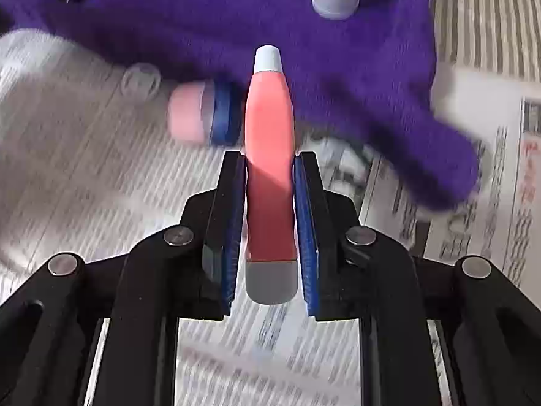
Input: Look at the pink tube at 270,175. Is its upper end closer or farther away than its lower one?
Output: Farther away.
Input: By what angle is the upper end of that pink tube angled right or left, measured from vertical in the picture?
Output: 2° left.
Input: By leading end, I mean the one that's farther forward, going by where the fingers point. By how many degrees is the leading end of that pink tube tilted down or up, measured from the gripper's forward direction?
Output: 49° up.
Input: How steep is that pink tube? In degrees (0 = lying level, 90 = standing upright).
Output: 5°.
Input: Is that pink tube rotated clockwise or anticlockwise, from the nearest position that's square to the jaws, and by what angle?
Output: 2° anticlockwise.
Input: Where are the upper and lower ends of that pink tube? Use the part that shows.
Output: 266,46 and 274,304
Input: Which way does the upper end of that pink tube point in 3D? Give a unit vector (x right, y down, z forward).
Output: (-0.03, -1.00, 0.09)
